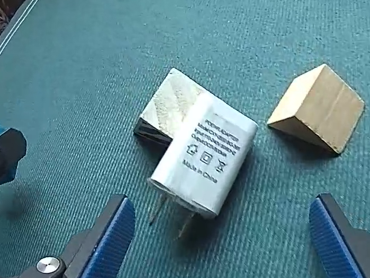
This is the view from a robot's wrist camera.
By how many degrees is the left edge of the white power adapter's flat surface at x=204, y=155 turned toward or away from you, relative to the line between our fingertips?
19 deg toward me.
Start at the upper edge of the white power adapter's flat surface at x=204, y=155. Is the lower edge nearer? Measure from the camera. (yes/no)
Yes.
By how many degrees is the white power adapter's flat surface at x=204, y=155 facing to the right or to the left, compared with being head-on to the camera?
16 deg to the right.
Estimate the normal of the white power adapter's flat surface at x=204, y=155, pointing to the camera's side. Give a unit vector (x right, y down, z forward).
[0.22, -0.20, -0.96]
